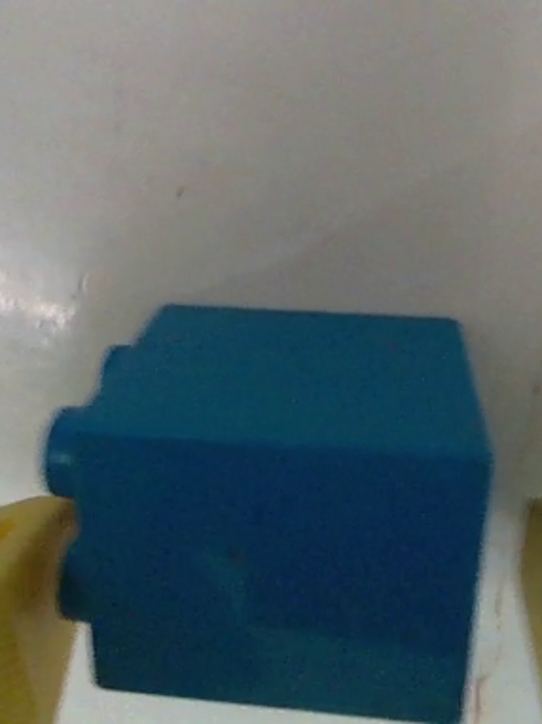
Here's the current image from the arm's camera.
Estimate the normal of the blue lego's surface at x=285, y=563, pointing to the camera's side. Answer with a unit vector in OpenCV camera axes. (-0.14, 0.43, -0.89)
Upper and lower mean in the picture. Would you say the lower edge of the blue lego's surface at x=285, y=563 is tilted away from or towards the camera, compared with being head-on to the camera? away from the camera
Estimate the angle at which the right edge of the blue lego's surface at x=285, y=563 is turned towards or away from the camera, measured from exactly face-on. towards the camera by 9 degrees
